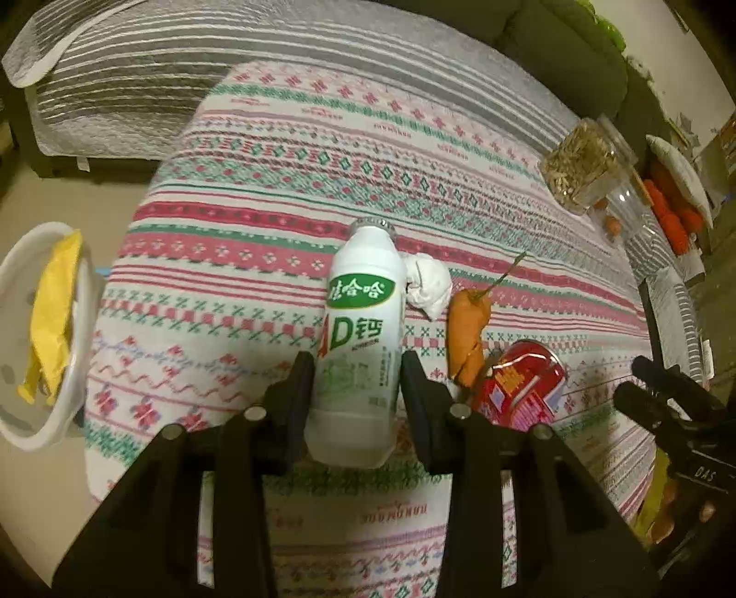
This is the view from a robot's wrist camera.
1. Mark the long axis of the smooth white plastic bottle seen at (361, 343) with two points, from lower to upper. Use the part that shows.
(347, 467) and (373, 217)
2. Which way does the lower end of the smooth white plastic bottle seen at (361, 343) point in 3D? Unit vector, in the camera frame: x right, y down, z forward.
[-0.09, 0.92, -0.39]
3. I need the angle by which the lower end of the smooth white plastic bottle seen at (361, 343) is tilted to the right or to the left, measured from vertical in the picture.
to the left by 6 degrees
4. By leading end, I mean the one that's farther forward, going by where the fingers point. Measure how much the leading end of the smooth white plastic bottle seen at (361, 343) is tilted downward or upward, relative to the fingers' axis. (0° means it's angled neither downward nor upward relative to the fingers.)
upward by 50 degrees
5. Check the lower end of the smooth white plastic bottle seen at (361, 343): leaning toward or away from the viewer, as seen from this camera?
toward the viewer
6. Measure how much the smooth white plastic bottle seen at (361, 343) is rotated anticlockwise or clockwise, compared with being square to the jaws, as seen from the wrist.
clockwise by 8 degrees
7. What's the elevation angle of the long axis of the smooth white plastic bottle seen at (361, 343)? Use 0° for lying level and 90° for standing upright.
1 degree
